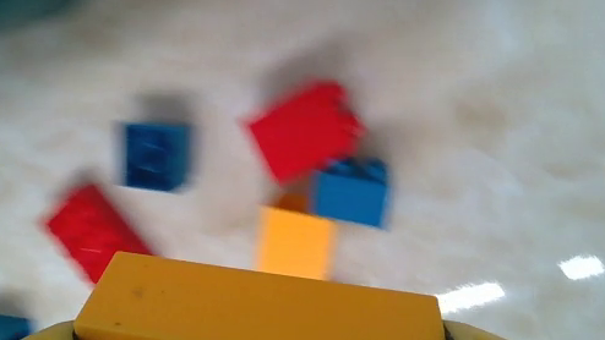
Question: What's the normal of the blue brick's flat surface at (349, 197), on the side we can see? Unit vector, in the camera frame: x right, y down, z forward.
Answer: (-0.17, 0.17, -0.97)

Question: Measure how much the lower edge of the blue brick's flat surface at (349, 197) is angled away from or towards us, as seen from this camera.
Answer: 13° away

